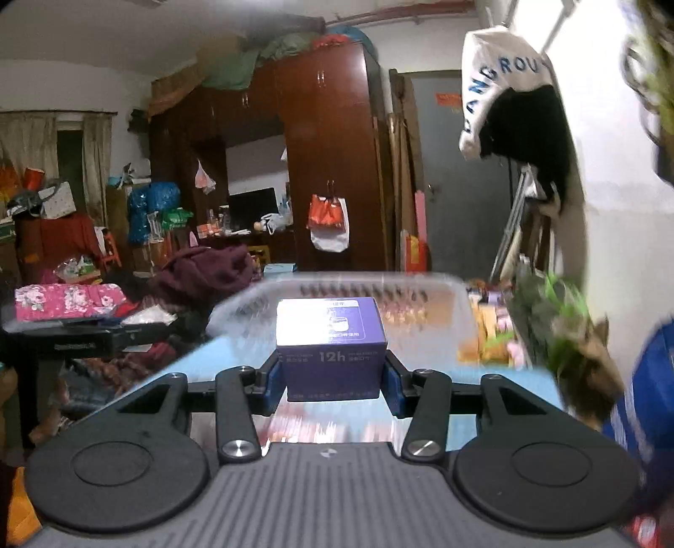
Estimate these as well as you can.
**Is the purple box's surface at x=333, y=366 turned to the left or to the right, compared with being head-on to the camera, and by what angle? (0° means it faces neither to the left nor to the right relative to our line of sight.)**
to the right by 2 degrees

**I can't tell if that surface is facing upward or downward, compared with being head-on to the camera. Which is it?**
downward

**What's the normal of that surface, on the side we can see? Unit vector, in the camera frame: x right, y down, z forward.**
x=0.03, y=0.38, z=-0.93

